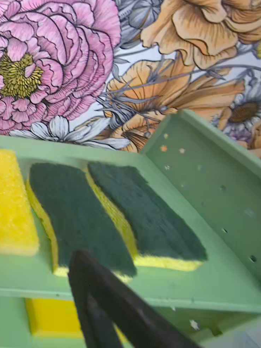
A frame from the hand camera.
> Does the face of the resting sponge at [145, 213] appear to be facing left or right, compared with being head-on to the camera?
right
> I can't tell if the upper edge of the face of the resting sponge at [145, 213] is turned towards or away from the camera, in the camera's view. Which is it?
away from the camera
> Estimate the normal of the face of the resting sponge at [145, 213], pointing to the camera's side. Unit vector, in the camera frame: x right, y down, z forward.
(0.49, -0.71, -0.51)
